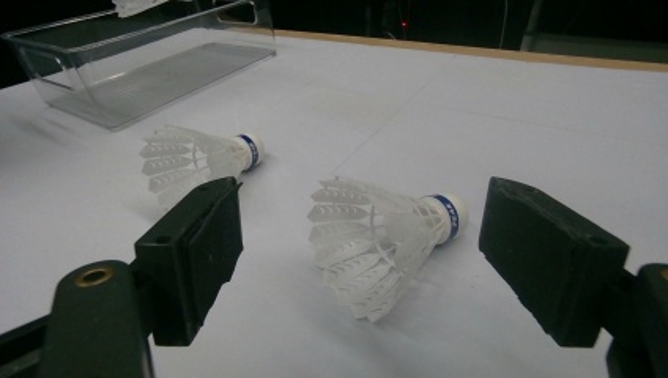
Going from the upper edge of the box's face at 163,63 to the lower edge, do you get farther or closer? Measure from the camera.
Farther
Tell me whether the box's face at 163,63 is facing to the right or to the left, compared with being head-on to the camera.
Right
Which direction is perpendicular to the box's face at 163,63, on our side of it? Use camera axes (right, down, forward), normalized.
(0.83, 0.41, -0.38)
